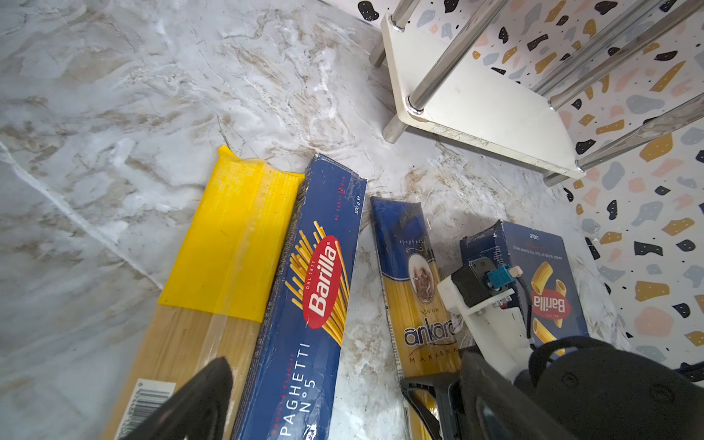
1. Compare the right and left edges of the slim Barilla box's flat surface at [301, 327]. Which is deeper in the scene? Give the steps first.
Normal (right, down, forward): [0.32, -0.40, -0.86]
Result: right
